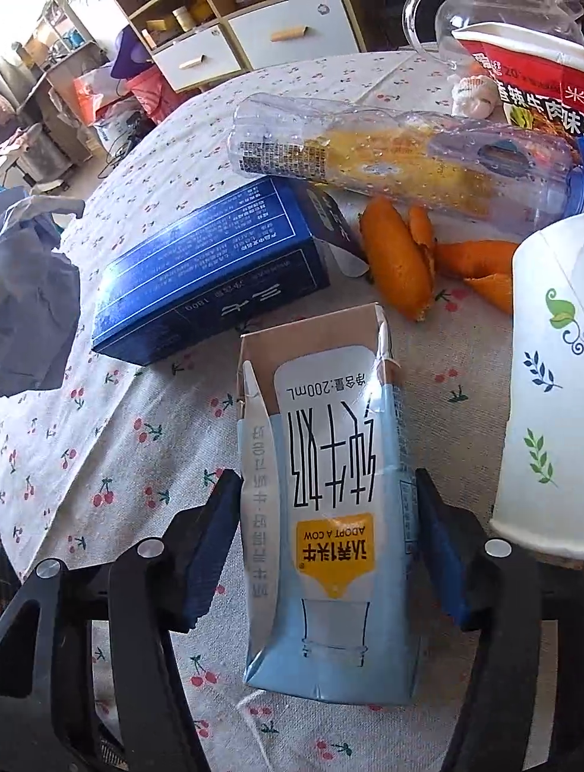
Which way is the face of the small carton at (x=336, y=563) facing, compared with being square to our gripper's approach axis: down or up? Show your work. Normal (right, down, forward): [-0.44, -0.39, -0.81]
Fingers: [0.09, -0.25, 0.96]
Result: Up
